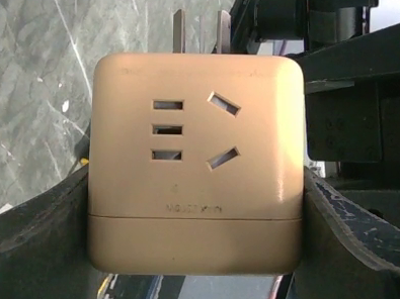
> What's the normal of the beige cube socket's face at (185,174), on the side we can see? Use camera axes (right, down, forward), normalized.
(-0.03, 0.03, -1.00)
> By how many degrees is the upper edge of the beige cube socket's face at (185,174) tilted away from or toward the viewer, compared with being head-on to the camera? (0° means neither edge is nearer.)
5° toward the viewer
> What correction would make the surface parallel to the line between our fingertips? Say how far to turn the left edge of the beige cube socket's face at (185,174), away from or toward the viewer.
turn it 1° away from the viewer
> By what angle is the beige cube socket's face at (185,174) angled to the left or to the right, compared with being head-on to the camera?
4° to the left
